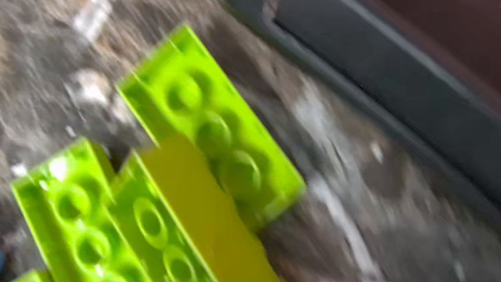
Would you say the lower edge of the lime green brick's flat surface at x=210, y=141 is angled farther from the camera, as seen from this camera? no
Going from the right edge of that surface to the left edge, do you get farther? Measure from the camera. yes
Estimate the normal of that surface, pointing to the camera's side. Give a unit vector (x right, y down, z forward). (-0.12, -0.24, -0.96)
